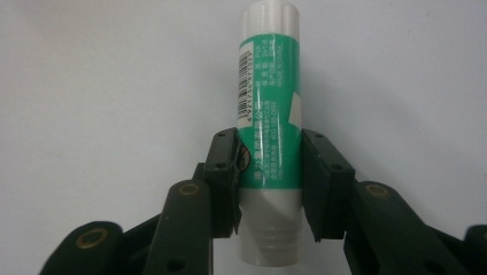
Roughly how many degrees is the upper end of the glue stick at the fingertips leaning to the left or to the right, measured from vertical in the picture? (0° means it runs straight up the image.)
0°
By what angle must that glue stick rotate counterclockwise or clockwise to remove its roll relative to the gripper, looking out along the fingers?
0°
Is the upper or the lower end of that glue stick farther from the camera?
The upper end
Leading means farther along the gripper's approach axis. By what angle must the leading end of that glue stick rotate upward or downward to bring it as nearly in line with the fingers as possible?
Turn it downward by 67°
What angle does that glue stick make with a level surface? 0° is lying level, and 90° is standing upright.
6°
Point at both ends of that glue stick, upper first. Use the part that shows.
(x=269, y=0) and (x=269, y=265)
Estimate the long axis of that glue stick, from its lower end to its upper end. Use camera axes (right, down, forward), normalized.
x=0.01, y=-0.99, z=0.11
